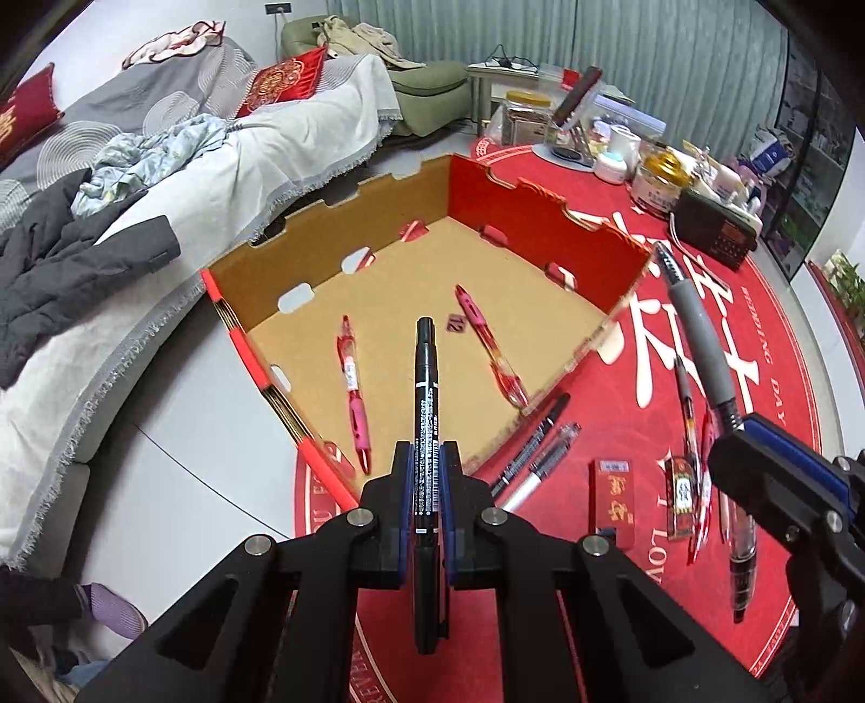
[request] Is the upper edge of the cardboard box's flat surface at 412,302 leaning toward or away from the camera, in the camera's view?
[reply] Away
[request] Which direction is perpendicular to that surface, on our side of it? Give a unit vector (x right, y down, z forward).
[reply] x=-0.01, y=-0.59, z=-0.81
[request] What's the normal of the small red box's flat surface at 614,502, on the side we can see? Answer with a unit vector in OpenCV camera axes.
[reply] x=-0.03, y=-0.59, z=-0.81
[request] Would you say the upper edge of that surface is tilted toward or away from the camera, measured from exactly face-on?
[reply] Away
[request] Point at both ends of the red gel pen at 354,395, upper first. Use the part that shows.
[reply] 342,315 and 368,474
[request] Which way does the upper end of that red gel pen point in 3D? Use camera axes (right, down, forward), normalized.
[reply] x=-0.26, y=-0.79, z=0.56
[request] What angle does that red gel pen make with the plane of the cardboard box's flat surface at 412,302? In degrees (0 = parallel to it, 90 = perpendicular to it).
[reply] 1 degree
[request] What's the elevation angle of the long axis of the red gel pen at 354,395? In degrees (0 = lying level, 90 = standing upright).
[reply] 0 degrees
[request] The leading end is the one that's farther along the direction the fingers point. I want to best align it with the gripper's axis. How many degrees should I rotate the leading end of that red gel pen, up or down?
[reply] Turn it down by 42 degrees
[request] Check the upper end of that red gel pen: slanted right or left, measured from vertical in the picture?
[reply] Left
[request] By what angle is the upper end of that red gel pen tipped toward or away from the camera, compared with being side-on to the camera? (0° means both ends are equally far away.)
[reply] Away by 32 degrees
